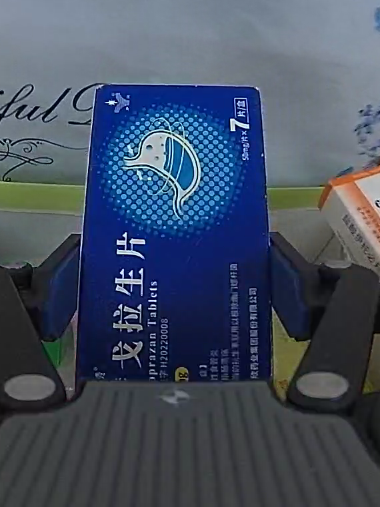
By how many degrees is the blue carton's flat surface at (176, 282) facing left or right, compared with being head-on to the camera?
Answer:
4° right.
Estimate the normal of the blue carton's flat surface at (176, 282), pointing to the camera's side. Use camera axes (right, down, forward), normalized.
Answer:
(0.10, -0.15, -0.98)
